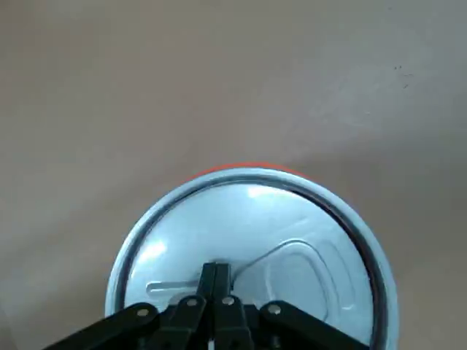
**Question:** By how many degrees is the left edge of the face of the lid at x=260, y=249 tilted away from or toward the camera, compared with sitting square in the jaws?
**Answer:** away from the camera by 2°

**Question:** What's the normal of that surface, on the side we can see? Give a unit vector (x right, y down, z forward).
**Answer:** (-0.04, -0.05, -1.00)

